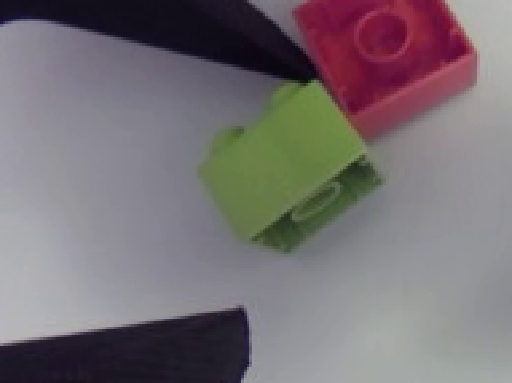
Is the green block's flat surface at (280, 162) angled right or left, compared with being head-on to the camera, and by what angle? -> 18° left
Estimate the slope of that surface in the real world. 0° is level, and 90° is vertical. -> 4°
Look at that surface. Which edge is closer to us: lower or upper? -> lower
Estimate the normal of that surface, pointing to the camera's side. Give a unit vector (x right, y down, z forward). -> x=-0.34, y=-0.11, z=-0.93
